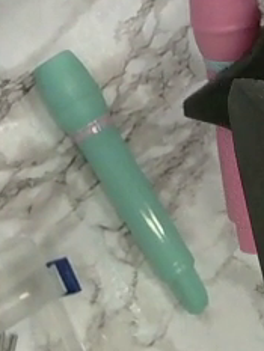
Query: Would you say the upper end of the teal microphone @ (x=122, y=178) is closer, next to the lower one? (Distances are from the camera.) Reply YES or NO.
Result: YES
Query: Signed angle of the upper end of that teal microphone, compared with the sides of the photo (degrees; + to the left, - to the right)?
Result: 31
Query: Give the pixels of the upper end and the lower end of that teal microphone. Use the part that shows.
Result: (x=50, y=59) and (x=202, y=311)
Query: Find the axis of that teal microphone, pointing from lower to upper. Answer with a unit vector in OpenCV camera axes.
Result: (-0.51, -0.84, -0.20)
